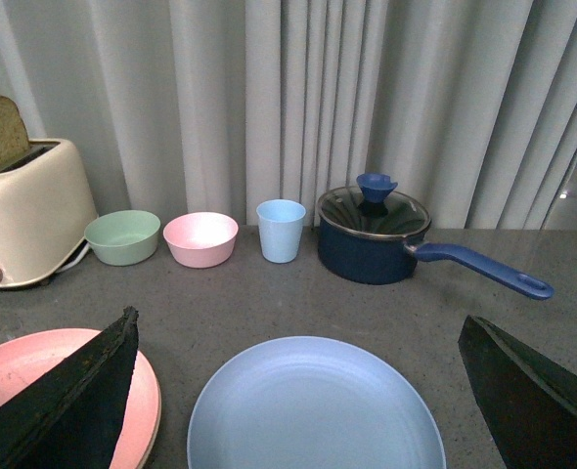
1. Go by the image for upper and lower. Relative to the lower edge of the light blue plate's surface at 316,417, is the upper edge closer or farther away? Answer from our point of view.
farther away
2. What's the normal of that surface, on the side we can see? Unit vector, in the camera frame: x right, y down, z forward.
x=0.05, y=-0.85, z=-0.52
